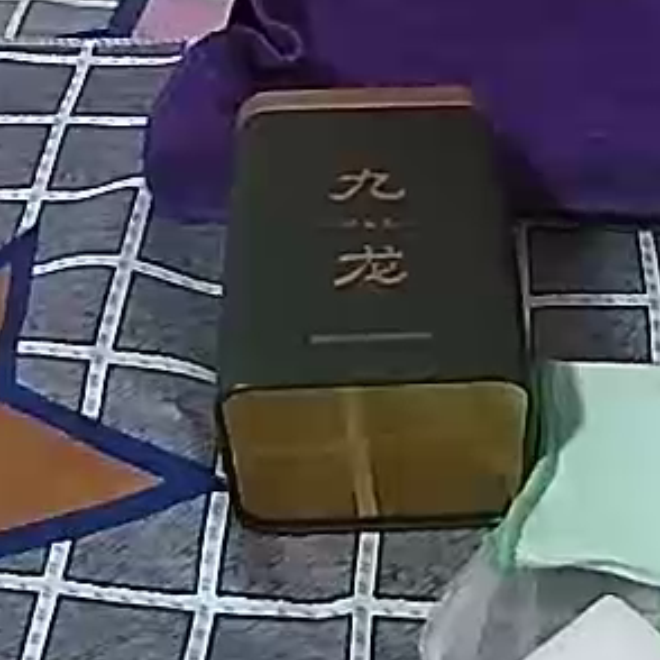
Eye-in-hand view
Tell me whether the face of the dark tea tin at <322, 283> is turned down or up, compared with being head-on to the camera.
up

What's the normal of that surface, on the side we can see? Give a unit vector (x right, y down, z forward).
(-0.06, -0.68, -0.73)

